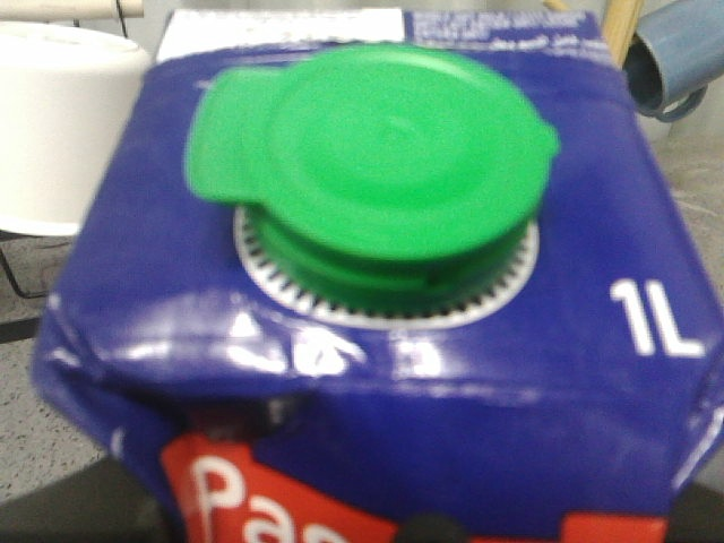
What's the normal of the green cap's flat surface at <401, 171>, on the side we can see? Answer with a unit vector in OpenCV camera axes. x=0.02, y=-0.48, z=-0.88
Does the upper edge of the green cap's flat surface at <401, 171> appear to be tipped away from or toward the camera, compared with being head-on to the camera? Away from the camera.
